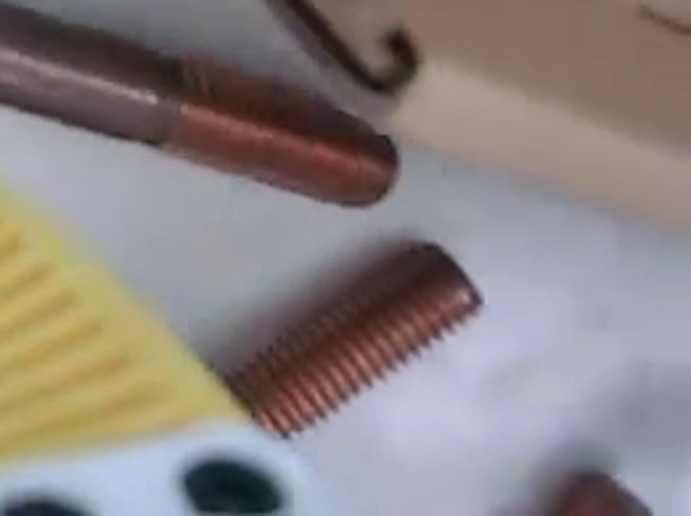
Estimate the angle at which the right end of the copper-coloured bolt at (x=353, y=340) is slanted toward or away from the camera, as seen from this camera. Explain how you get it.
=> Ends: right (x=455, y=262); left (x=253, y=417)
Axis, left to right (right, down, forward): (0.77, -0.63, -0.02)
Result: 3° toward
